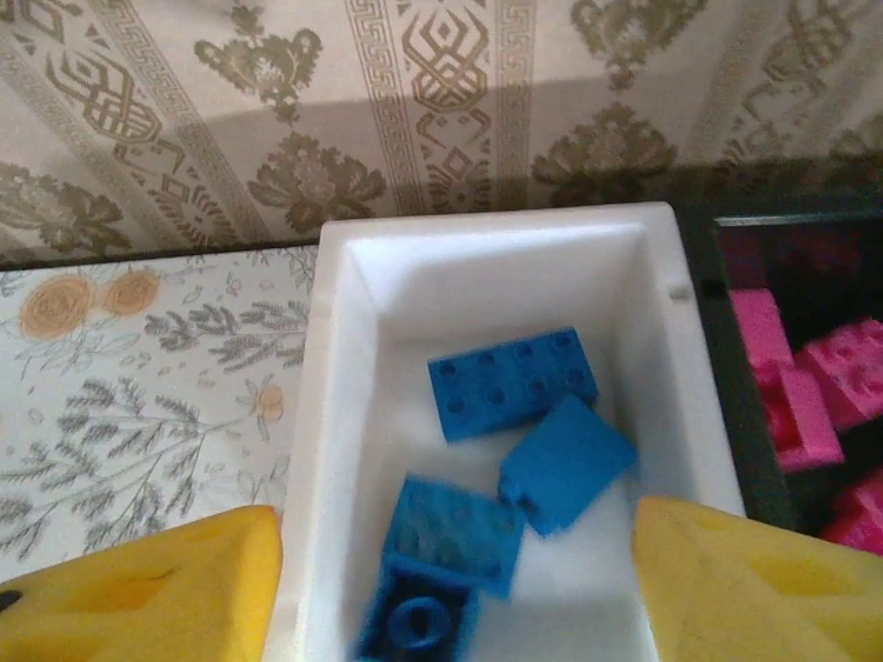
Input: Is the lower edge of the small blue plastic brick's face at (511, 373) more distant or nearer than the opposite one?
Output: Nearer.
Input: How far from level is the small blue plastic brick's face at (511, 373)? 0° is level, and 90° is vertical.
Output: 4 degrees.
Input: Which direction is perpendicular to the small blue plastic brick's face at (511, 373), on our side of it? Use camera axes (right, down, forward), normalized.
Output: (-0.16, -0.48, -0.86)
